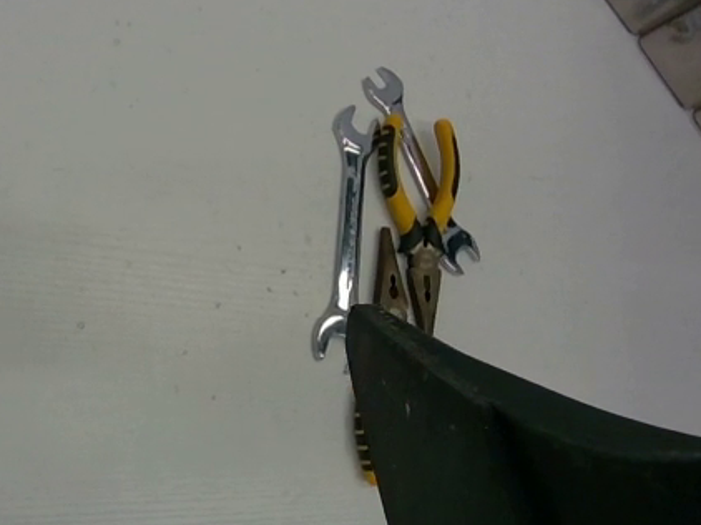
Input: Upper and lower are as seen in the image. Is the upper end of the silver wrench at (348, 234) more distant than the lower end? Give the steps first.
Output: Ends: upper (361, 105); lower (335, 362)
Axis, lower to upper (right, down, forward): [0.10, -0.96, 0.25]
Result: Yes
